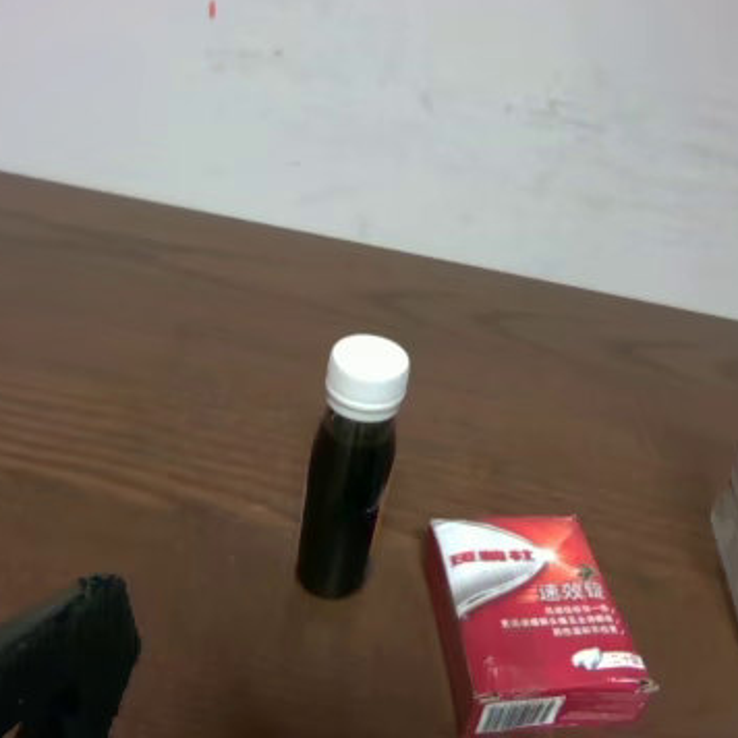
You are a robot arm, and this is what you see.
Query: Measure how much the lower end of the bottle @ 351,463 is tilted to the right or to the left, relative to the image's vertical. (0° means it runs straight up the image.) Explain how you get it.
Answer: Ends: lower 325,597; upper 376,336
Result: left by 11°
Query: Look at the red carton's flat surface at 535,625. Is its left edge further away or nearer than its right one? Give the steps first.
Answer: Normal (right, down, forward): (0.08, -0.80, -0.59)
Result: nearer
